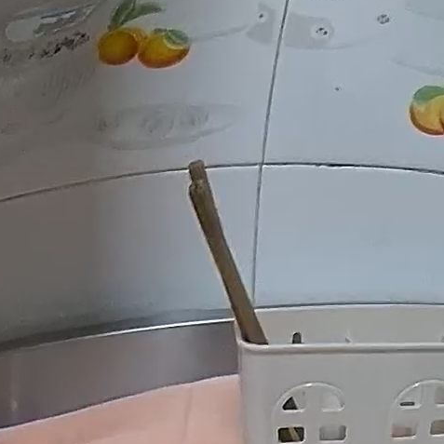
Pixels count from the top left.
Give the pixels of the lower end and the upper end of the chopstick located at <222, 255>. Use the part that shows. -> <257, 347> and <191, 162>
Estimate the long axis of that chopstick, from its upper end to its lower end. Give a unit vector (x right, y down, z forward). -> [0.32, 0.85, 0.41]
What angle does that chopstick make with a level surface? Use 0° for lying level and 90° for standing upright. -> 65 deg
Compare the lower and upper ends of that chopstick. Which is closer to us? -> upper
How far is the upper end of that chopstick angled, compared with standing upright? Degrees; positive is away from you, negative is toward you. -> -18
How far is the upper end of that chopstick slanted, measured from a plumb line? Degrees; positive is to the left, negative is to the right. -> 19
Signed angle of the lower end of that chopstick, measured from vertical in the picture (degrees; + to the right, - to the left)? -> 20
